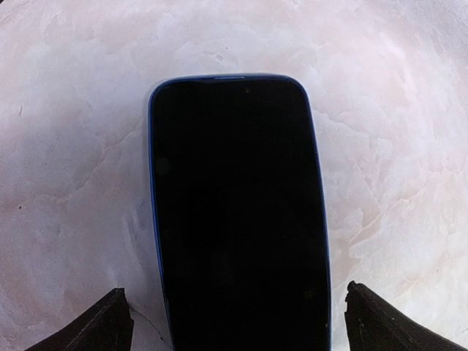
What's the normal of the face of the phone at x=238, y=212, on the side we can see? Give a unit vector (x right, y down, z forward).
[0.16, -0.12, -0.98]

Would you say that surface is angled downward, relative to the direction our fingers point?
No

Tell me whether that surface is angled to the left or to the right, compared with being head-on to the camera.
To the right

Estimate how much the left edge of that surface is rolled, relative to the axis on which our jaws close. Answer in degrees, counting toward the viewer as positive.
10

